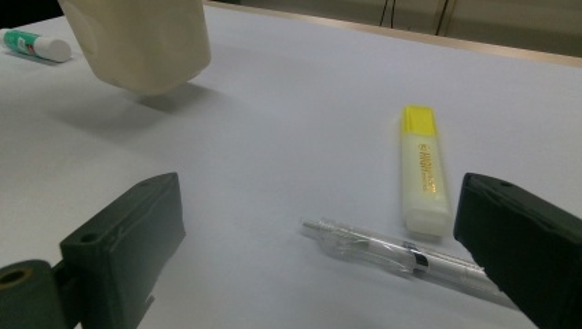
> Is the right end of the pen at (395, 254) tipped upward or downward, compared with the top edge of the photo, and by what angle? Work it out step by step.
Ends: right (516, 291); left (301, 226)
Result: down by 17°
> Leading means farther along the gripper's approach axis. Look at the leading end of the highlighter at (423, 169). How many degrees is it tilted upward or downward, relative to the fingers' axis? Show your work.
Ends: upper (418, 104); lower (428, 235)
Axis, lower to upper (right, down, forward): (0.27, -0.65, 0.72)
Fingers: (-0.01, -0.31, 0.95)
Result: up by 24°
